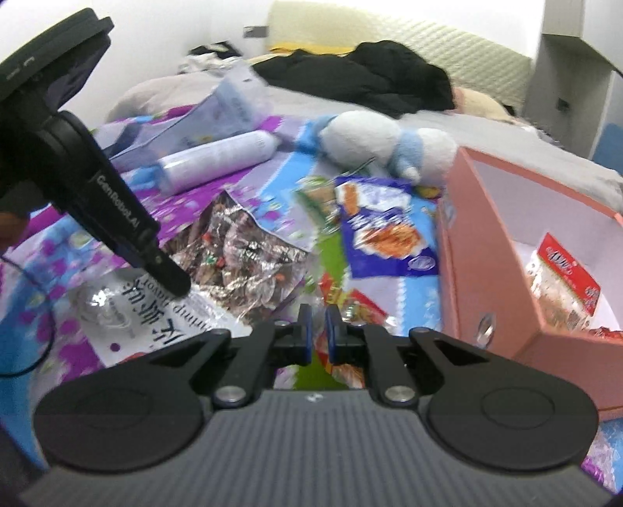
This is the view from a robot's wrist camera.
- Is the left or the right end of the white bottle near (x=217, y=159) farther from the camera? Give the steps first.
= Ends: right (x=279, y=141); left (x=157, y=182)
Axis, left to right (right, down, forward): [0.65, -0.45, 0.61]
Result: Right
